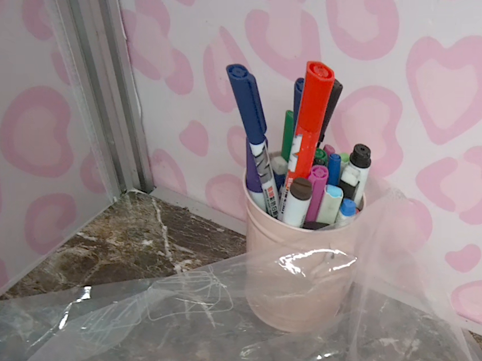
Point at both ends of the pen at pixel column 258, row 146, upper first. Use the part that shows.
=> column 239, row 63 and column 275, row 217
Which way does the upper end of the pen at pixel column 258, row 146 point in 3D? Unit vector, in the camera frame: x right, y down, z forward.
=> (-0.20, -0.73, -0.65)
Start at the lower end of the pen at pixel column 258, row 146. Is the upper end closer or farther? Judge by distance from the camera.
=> closer
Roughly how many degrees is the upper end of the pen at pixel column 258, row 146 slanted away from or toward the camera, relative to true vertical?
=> toward the camera by 8°
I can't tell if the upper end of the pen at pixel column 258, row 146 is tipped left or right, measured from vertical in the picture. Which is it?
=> left
